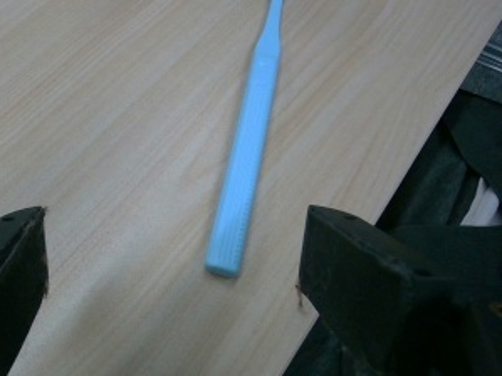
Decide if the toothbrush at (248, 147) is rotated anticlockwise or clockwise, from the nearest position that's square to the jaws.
Clockwise
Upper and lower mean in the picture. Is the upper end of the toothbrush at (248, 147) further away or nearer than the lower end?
Further away
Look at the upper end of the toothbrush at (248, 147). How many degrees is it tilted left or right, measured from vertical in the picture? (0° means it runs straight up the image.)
Right by 12 degrees
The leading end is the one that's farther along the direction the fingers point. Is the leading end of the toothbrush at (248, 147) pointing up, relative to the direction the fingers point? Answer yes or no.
Yes
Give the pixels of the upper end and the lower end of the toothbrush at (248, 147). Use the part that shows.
(279, 0) and (220, 275)
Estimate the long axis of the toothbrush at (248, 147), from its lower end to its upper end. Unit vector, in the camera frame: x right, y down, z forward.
[0.16, -0.86, 0.48]
